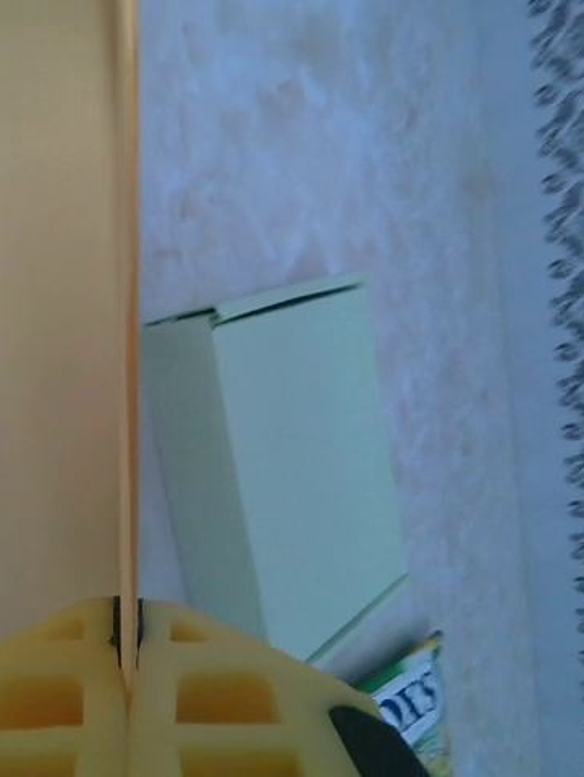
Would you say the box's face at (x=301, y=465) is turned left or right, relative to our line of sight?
right

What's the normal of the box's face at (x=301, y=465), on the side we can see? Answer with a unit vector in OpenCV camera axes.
x=0.80, y=-0.02, z=-0.61

